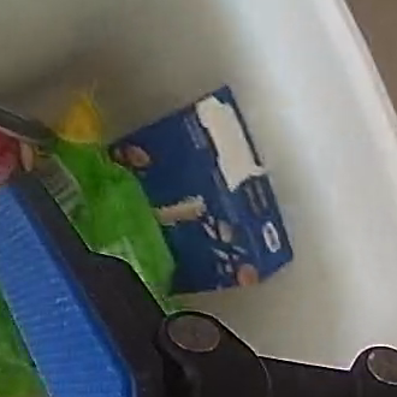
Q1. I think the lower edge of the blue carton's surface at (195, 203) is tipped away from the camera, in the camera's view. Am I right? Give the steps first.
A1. Normal (right, down, forward): (-0.67, 0.38, -0.63)
Result: yes

